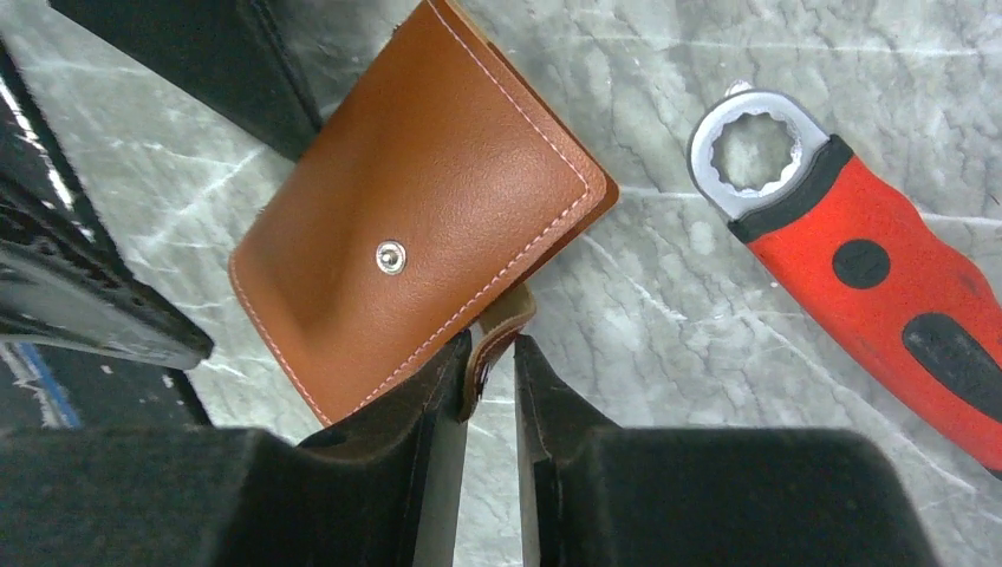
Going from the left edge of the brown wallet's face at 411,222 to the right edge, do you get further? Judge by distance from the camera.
No.

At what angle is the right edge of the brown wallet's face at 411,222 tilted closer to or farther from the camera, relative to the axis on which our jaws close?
23 deg closer to the camera.

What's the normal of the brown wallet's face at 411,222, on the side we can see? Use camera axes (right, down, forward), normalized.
[-0.41, 0.08, -0.91]

